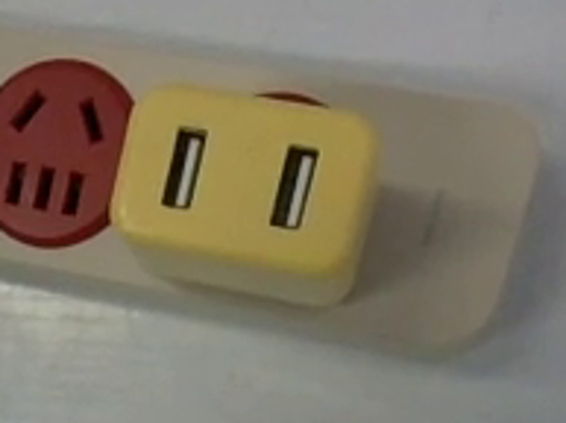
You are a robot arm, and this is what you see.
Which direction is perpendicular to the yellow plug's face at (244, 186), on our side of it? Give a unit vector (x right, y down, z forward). x=-0.08, y=-0.20, z=-0.98
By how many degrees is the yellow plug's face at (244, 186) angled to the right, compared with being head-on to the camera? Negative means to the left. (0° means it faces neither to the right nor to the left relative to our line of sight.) -7
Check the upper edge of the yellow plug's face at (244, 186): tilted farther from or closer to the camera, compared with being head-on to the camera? Farther from the camera.
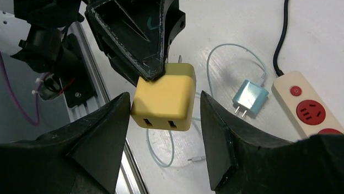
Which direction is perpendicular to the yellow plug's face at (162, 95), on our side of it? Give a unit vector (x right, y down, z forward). x=-0.17, y=-0.40, z=-0.90
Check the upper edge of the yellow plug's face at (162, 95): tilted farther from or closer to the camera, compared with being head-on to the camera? Farther from the camera.
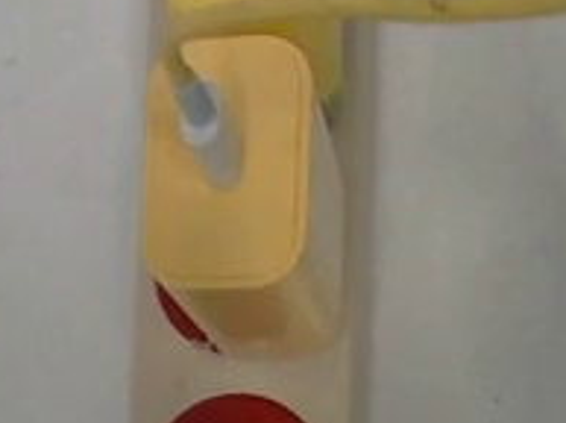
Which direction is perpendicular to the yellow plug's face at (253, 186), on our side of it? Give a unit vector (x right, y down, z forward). x=-0.19, y=-0.35, z=-0.92
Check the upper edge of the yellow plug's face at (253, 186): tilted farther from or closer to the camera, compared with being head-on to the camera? Farther from the camera.
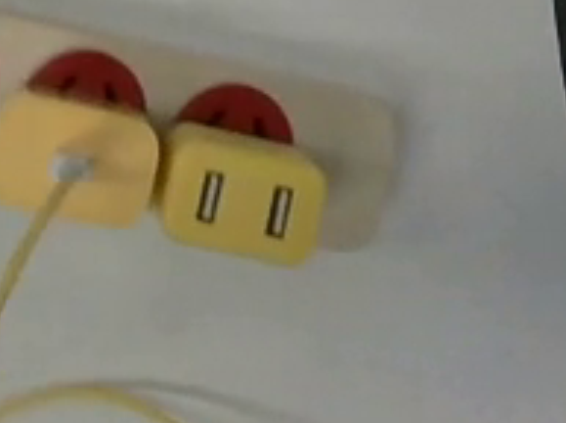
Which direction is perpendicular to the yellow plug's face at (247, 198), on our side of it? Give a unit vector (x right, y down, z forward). x=0.17, y=0.15, z=-0.97
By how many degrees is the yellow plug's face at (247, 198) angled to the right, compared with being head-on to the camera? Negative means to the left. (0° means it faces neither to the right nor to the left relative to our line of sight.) 8
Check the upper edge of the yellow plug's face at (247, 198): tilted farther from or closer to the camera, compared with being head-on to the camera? Closer to the camera.
